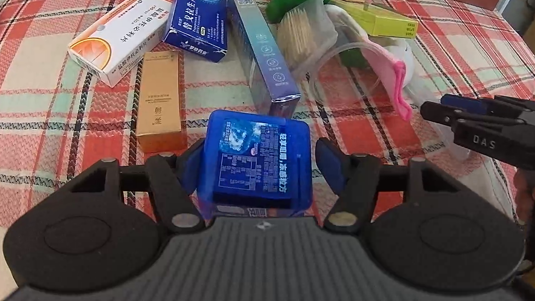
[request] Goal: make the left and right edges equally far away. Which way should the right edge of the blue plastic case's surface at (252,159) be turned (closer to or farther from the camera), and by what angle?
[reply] turn it closer to the camera by 9 degrees
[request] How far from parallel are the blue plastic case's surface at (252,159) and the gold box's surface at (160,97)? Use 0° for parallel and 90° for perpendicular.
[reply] 3 degrees
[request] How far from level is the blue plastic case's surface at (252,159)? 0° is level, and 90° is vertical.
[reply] 1 degree
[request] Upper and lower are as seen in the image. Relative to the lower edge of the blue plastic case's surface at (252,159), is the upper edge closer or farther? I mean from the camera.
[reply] farther
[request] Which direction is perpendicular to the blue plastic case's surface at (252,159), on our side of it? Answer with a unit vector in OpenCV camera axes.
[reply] [0.19, -0.43, -0.88]
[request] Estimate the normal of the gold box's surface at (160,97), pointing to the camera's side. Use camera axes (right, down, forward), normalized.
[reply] [0.15, -0.46, -0.87]
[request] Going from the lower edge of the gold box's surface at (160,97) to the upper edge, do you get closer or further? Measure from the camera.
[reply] further
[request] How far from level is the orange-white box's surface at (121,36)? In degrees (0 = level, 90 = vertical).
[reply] 1 degree
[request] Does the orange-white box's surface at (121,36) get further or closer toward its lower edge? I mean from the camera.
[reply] closer
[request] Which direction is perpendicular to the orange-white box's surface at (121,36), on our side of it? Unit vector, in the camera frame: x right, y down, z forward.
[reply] [0.19, -0.42, -0.89]
